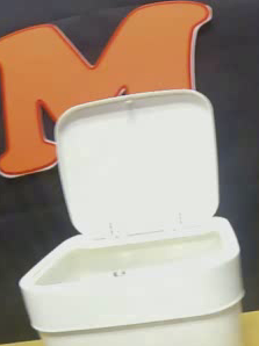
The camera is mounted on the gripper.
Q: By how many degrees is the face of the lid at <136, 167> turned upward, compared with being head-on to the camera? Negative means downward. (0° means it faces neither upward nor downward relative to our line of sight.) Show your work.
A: Normal (right, down, forward): [-0.14, 0.11, -0.98]
Result: -5
